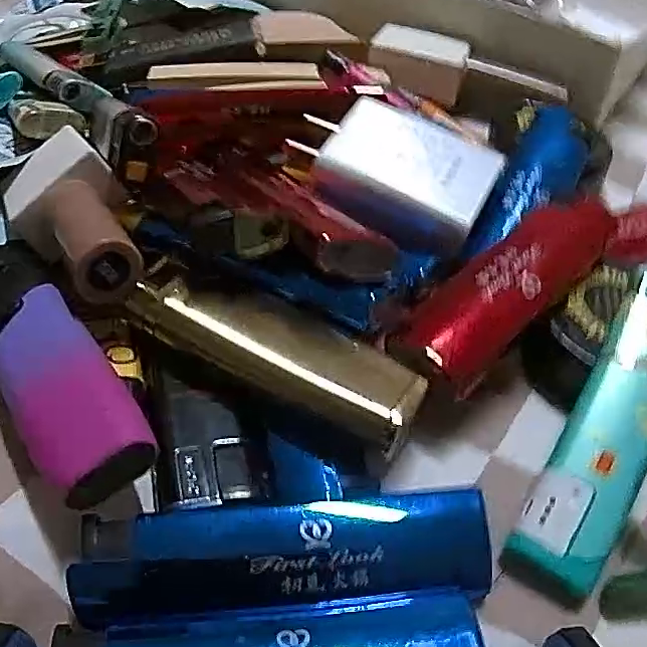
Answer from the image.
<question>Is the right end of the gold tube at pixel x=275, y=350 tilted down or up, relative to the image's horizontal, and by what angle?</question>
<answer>down by 24 degrees</answer>
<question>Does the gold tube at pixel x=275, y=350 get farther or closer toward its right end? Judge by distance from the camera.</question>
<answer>closer</answer>
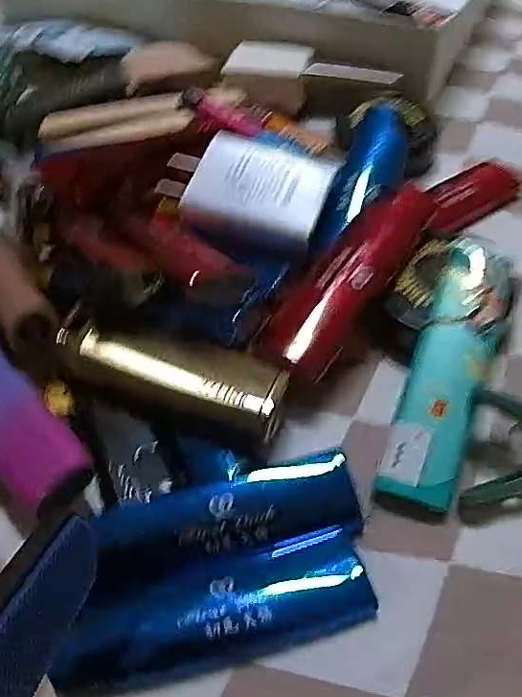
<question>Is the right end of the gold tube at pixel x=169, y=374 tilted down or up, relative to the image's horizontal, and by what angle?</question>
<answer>down by 14 degrees</answer>
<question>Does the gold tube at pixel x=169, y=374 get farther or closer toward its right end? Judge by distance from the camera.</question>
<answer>closer</answer>
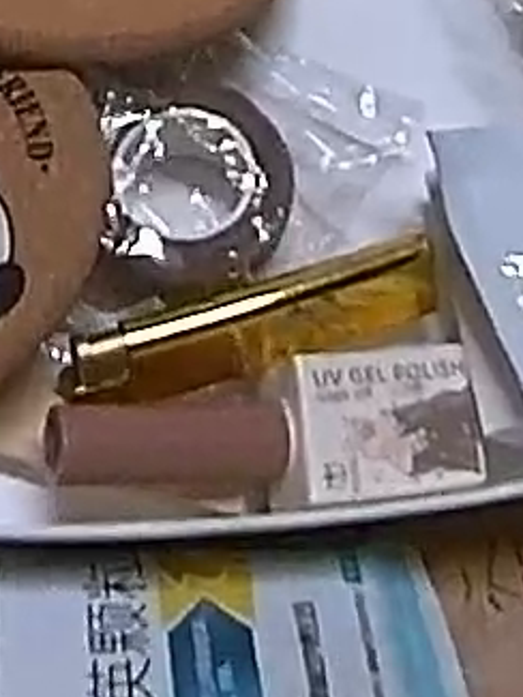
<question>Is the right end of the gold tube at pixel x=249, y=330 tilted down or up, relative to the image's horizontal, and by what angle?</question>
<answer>up by 16 degrees</answer>
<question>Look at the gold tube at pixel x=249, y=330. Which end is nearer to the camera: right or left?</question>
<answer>left</answer>
